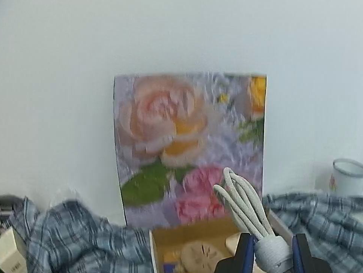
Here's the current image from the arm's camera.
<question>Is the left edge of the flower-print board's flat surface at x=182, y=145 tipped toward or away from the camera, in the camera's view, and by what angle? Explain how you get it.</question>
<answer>Normal (right, down, forward): [0.04, 0.08, -1.00]
Result: 3 deg toward</answer>
